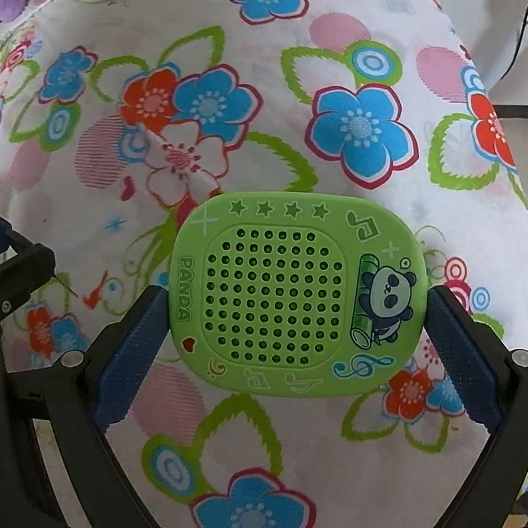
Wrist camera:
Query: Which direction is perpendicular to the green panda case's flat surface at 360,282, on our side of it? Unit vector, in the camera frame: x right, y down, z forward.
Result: [-0.11, 0.01, -0.99]
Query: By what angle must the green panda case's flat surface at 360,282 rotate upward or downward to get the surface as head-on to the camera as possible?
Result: Turn it 4 degrees up.
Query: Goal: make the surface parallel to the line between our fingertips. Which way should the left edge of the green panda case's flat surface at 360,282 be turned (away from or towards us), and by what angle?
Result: Turn it 1 degree towards us.
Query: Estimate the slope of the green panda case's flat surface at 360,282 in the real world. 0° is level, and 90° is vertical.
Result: 7 degrees.
